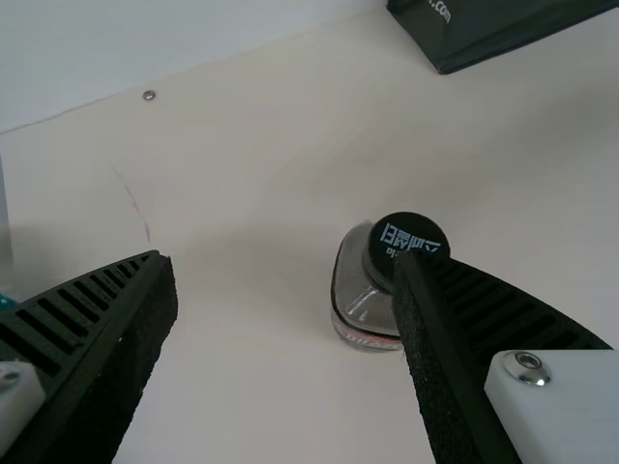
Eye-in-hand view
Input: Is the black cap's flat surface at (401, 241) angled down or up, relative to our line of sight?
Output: Up.
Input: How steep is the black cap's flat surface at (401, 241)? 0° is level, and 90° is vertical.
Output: 3 degrees.
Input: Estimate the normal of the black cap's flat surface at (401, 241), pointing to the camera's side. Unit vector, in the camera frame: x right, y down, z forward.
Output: x=0.00, y=-0.34, z=-0.94
